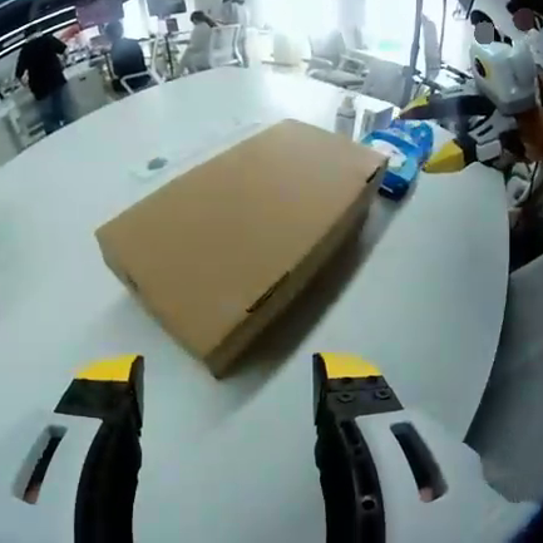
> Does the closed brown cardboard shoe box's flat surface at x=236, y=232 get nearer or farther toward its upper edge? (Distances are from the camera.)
Farther
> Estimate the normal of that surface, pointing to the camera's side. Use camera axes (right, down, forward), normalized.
[0.04, -0.55, -0.83]
